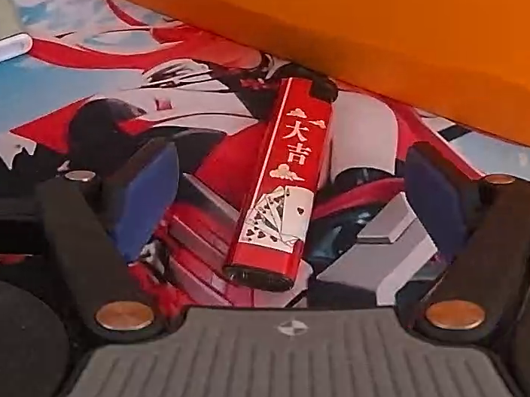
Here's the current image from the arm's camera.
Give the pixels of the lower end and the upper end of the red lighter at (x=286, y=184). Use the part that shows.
(x=259, y=290) and (x=311, y=78)
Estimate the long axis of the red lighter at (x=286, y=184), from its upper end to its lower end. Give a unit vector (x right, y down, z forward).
[-0.21, 0.79, -0.57]
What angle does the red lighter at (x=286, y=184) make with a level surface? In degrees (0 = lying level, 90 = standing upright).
1°
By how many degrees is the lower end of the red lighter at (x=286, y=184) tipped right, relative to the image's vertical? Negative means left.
-14
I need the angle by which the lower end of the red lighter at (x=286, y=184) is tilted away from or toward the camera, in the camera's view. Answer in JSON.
{"direction": "toward", "degrees": 38}
